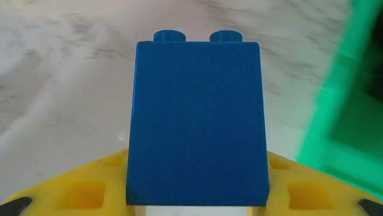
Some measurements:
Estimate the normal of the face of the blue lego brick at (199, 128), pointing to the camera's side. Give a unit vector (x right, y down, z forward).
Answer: (-0.05, -0.19, -0.98)
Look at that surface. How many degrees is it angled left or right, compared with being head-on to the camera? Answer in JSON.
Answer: {"direction": "left", "degrees": 1}
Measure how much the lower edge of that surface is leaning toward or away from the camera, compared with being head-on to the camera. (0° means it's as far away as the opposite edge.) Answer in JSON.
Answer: {"direction": "toward", "degrees": 7}
